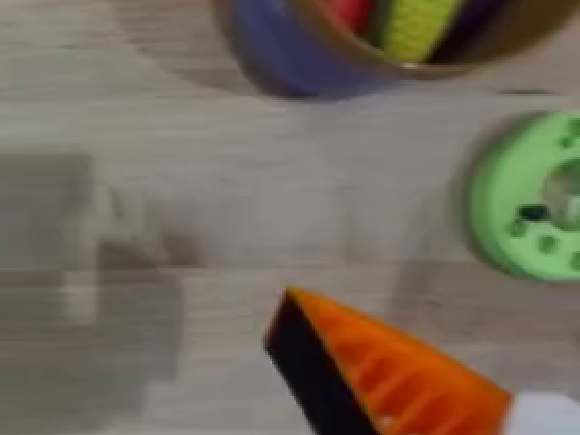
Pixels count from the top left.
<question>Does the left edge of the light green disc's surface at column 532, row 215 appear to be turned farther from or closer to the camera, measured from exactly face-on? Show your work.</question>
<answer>Normal (right, down, forward): (0.45, -0.18, -0.88)
Result: Closer.</answer>
